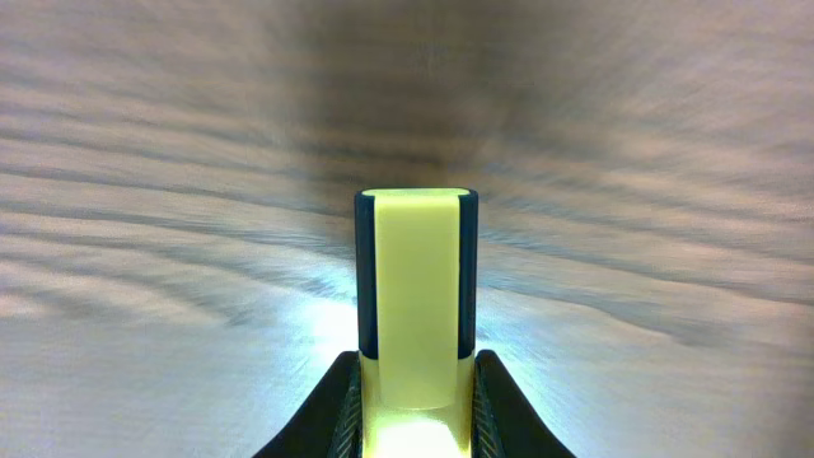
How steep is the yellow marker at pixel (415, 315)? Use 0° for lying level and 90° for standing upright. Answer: 3°.
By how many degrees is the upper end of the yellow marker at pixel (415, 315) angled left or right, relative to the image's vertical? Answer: 0°.
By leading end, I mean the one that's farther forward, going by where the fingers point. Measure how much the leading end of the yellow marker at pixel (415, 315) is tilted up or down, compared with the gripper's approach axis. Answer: Up by 73°.
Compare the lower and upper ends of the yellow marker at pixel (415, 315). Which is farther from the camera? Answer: Lower.
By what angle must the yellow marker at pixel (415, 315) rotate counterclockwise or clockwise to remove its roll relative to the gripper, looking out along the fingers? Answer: Turn it clockwise by 1°.
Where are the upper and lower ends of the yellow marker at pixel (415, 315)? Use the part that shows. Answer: (415, 189) and (414, 457)
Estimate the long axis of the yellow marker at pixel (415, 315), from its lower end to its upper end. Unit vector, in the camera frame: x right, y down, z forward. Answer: (0.00, -0.99, -0.15)
